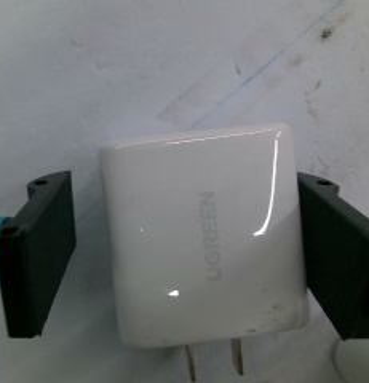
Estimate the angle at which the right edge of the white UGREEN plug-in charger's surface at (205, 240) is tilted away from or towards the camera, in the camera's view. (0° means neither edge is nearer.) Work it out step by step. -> Normal (right, down, forward): [0.14, -0.02, -0.99]
Result: Away from the camera by 12 degrees.
